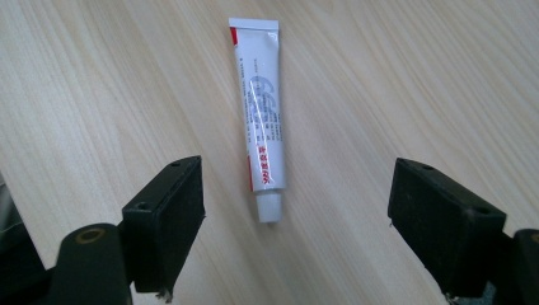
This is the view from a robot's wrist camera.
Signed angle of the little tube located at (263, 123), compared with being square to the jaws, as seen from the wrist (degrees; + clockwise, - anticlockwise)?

-5

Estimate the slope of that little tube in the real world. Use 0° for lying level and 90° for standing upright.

4°.

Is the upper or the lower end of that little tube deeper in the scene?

Upper.

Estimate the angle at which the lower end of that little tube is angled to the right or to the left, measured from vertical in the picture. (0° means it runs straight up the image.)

Right by 4°.

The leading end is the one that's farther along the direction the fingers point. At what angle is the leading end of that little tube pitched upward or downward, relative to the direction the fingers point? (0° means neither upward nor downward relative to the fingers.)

Up by 58°.

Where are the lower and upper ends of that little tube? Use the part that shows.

(270, 222) and (255, 16)

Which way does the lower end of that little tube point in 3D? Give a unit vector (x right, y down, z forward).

[0.07, 0.97, -0.25]

